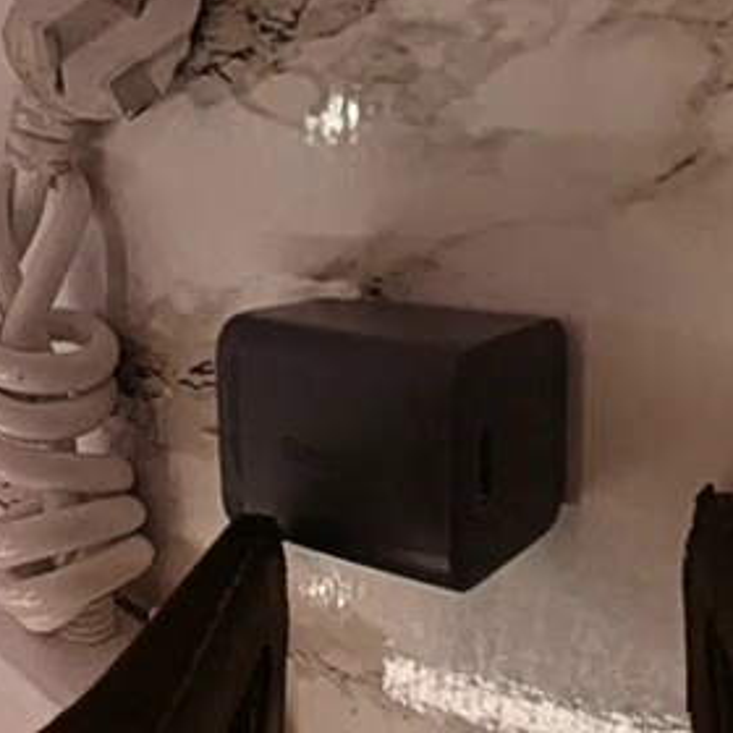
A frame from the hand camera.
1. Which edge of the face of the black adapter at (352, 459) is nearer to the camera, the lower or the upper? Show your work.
Normal (right, down, forward): (-0.56, 0.18, -0.81)
Result: Upper
